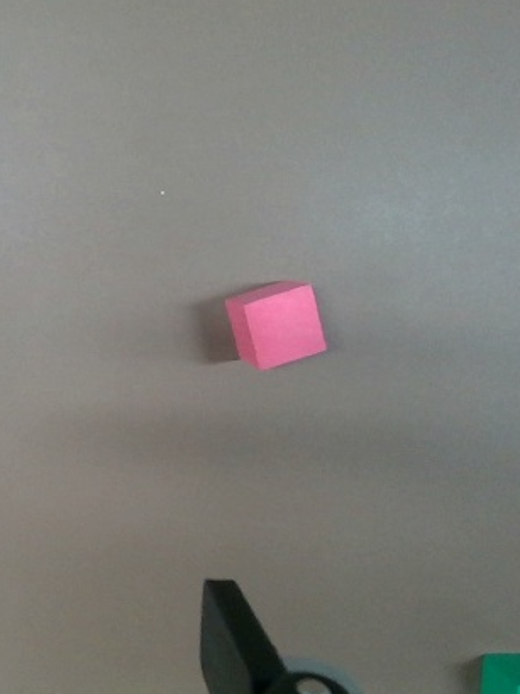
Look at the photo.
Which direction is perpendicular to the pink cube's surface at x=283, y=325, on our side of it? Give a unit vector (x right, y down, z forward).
(0.30, 0.14, -0.95)
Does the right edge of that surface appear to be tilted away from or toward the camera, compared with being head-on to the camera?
Away
